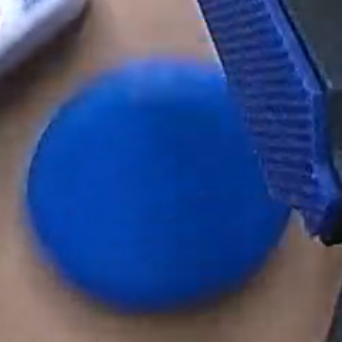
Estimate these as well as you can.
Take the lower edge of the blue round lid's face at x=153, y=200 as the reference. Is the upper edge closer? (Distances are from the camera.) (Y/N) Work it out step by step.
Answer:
Normal (right, down, forward): x=-0.05, y=0.27, z=-0.96
Result: Y
